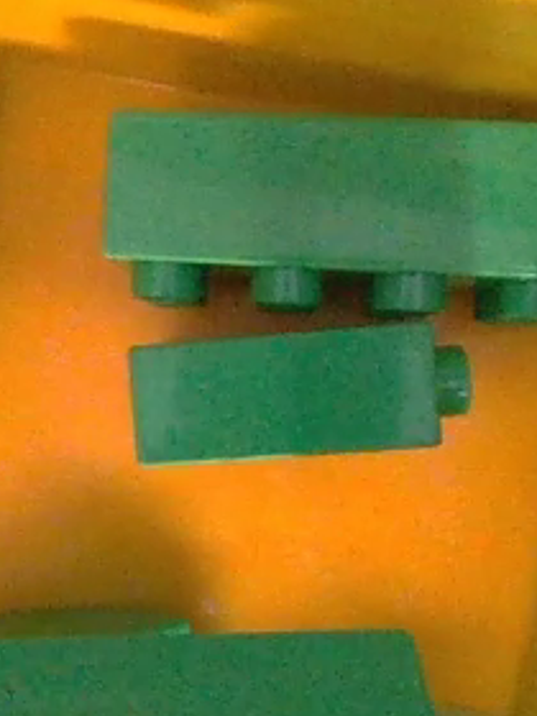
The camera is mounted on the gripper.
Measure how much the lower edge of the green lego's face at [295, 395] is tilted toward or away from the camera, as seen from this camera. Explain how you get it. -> Normal (right, down, forward): [-0.04, 0.01, -1.00]
Result: away by 3 deg
